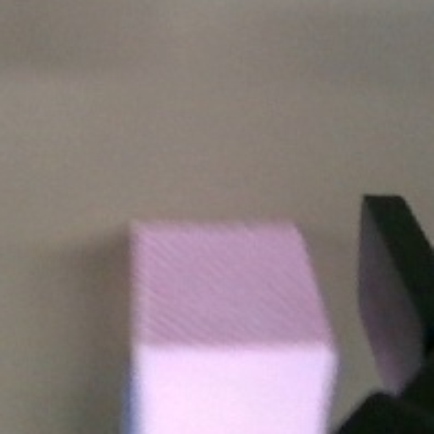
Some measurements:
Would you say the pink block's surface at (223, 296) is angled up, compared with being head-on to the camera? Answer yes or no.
yes

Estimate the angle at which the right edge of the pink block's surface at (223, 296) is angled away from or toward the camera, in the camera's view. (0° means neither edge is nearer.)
away by 6°

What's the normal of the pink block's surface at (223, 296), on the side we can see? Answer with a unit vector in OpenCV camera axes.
[0.06, -0.81, -0.58]

